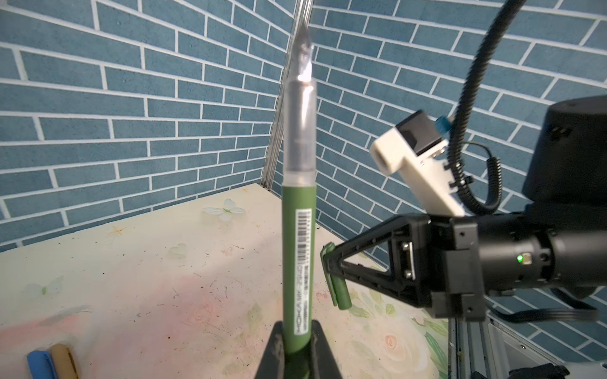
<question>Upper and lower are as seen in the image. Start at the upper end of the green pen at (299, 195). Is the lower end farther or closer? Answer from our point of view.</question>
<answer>Farther</answer>
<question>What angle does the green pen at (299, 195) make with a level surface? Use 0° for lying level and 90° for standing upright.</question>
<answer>66 deg</answer>
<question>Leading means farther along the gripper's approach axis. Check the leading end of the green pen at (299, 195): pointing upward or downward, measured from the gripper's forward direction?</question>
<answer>Up</answer>
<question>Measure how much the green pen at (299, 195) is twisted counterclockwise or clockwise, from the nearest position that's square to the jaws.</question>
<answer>CW by 2 deg</answer>
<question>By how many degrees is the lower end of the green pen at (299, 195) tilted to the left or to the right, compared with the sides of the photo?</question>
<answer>Left by 2 deg</answer>
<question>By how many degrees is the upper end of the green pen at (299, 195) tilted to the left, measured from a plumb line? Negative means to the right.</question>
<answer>17</answer>
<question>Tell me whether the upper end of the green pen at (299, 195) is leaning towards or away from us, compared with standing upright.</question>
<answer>Away</answer>
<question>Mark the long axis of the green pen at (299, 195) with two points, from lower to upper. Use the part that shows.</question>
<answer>(294, 356) and (305, 25)</answer>
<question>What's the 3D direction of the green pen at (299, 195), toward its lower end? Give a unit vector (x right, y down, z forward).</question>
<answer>(-0.03, 0.99, 0.12)</answer>
